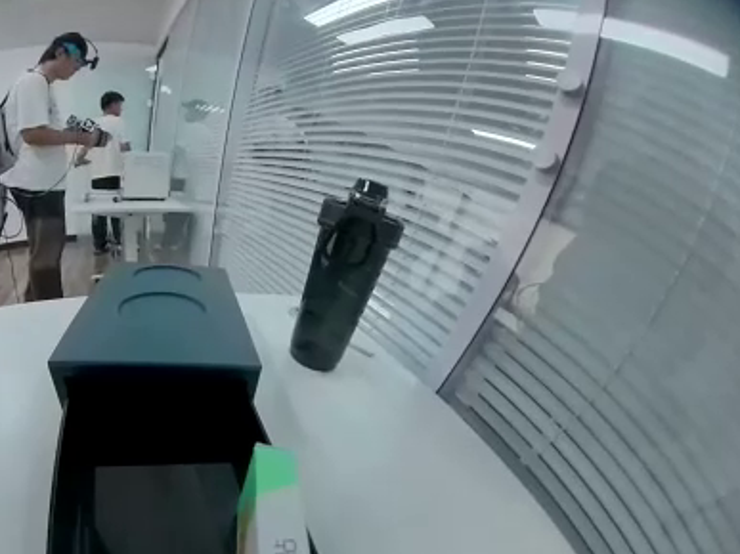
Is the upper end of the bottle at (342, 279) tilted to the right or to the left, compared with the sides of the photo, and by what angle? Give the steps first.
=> Ends: upper (374, 181); lower (309, 368)
Result: to the right by 19°
